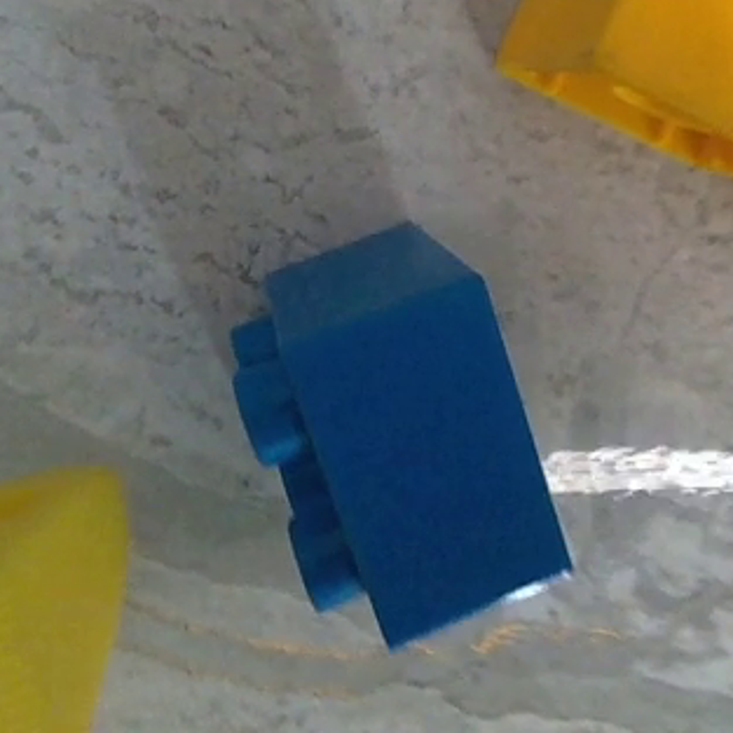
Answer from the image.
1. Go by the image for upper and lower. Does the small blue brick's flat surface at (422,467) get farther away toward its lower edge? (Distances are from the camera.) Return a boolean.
true
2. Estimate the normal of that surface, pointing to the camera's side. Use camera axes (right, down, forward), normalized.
x=0.12, y=0.25, z=-0.96
